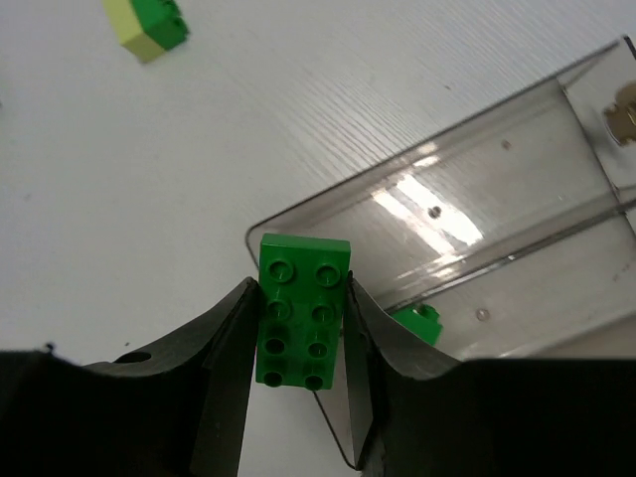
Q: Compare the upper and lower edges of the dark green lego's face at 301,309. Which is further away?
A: the lower edge
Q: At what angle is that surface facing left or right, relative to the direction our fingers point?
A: 2° right
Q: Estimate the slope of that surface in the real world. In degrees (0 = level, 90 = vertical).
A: 19°
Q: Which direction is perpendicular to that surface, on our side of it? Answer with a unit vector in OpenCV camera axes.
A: (0.02, 0.30, -0.95)
